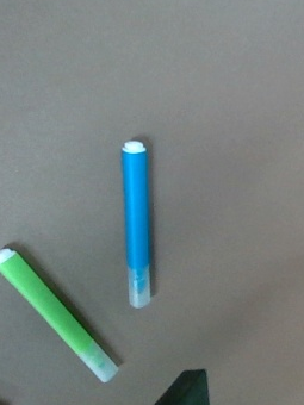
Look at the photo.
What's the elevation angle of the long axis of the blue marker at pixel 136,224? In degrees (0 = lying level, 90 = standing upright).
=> 2 degrees.
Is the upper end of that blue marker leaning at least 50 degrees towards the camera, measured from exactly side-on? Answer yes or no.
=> No.
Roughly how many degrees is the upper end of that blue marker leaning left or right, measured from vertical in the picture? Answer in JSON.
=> {"direction": "left", "degrees": 2}
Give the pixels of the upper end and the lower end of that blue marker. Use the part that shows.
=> 134,141 and 139,307
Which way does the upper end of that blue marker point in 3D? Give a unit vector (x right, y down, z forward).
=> [-0.01, -0.93, -0.38]
